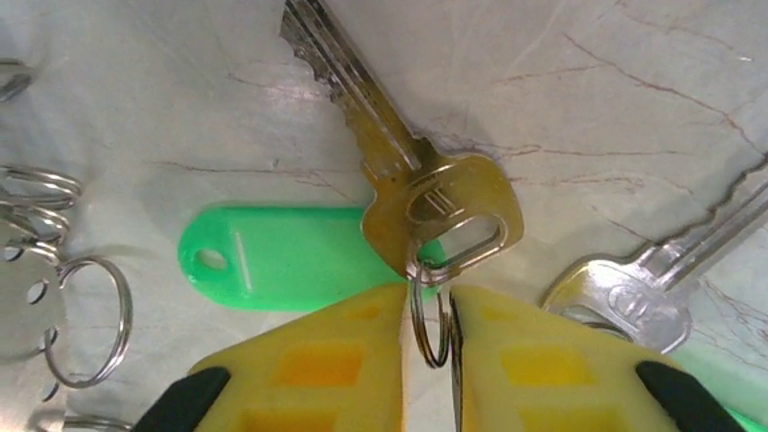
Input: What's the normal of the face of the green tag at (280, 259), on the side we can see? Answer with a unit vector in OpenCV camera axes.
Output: [-0.15, 0.56, -0.81]
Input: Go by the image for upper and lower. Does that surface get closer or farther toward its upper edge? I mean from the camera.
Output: Closer
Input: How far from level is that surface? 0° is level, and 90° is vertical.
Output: 3 degrees
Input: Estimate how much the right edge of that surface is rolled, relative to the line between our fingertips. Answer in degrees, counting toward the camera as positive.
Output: 5
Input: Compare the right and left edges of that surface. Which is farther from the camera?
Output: Left
